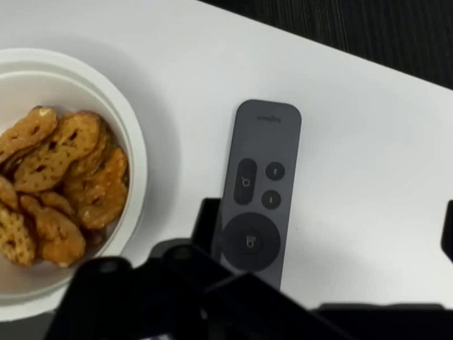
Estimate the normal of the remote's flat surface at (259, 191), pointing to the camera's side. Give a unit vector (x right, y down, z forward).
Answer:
(-0.06, -0.16, -0.99)
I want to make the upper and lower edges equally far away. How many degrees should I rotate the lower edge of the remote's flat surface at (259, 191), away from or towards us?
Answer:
Turn it 6 degrees away from us.
